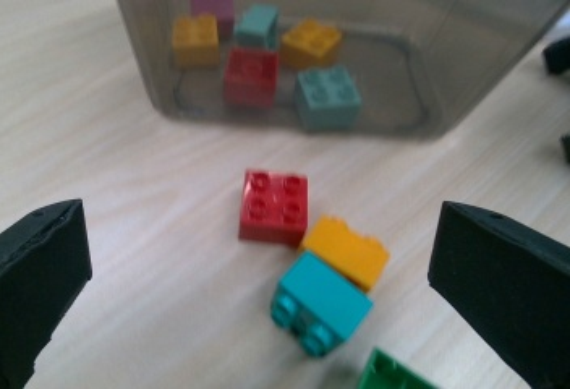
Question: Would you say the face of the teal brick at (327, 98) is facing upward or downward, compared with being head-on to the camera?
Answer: Downward.

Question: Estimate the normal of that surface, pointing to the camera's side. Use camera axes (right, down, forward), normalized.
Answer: (-0.07, 0.88, -0.47)

